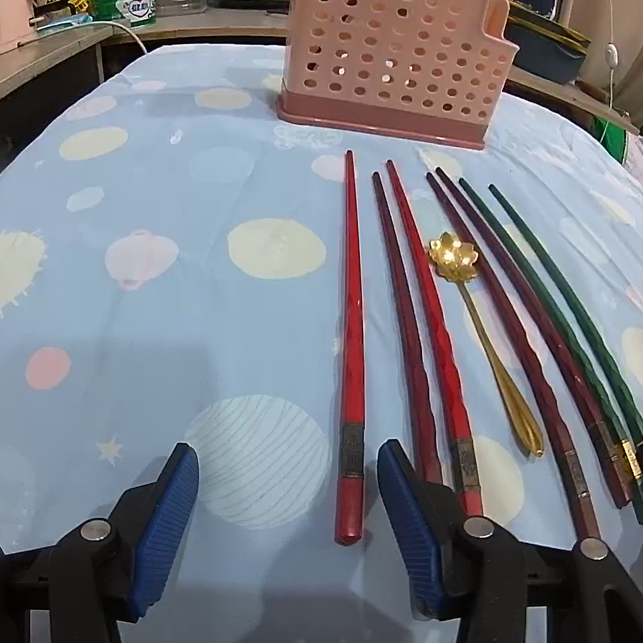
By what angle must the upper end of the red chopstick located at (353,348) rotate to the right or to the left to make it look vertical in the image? 0°
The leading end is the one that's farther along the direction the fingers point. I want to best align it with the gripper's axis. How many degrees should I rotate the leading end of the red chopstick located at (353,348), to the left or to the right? Turn it 7° to the left
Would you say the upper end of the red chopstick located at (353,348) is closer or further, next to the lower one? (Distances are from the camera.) Further
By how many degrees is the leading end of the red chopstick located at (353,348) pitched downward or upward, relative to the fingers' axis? 37° upward
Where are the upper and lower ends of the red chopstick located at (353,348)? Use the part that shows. (348,150) and (348,545)
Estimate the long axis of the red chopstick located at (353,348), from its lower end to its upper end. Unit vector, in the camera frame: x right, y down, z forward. x=0.05, y=-0.76, z=0.65
